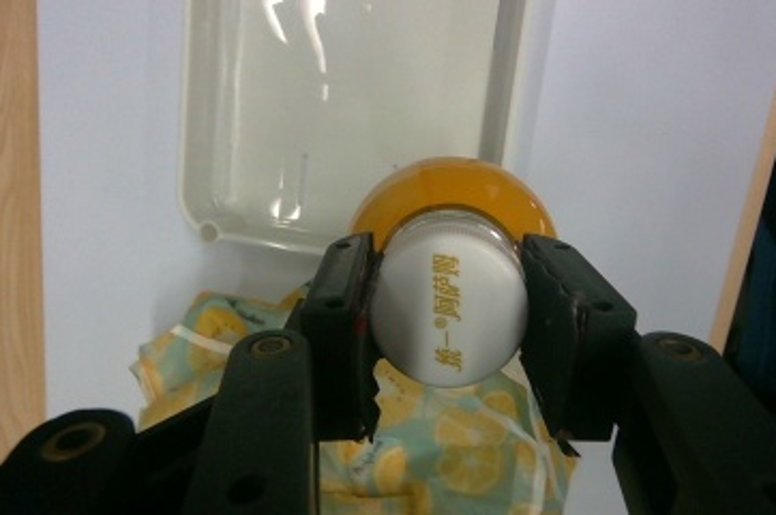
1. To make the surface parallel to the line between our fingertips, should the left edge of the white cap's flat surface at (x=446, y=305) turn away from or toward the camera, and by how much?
turn it 4 degrees toward the camera
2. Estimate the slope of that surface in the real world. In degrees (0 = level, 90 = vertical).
2 degrees
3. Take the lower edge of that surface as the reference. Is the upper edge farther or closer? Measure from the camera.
closer
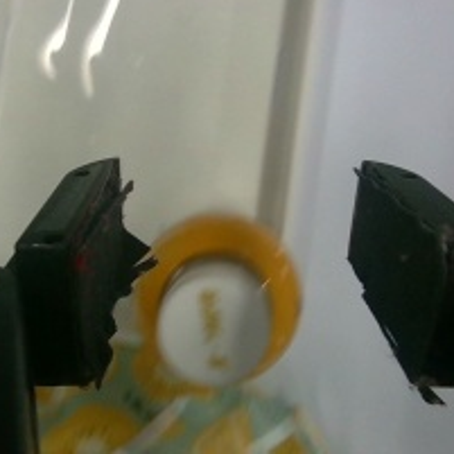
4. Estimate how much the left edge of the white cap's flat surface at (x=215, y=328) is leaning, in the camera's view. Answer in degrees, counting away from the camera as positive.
4
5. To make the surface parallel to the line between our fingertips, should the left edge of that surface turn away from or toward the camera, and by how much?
turn it 6 degrees toward the camera
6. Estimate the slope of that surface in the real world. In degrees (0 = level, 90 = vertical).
3 degrees
